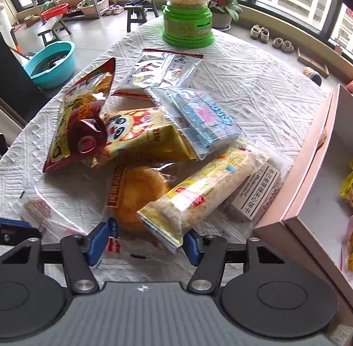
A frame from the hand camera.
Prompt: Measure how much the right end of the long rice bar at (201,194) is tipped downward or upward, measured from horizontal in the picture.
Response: Up by 39 degrees.

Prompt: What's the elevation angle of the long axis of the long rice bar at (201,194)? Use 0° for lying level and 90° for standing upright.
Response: 14 degrees.

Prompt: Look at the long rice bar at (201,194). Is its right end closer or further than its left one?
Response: Further.

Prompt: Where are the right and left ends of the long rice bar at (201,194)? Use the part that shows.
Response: (250,152) and (150,234)

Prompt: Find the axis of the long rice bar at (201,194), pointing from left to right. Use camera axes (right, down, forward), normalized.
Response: x=0.73, y=-0.49, z=0.47

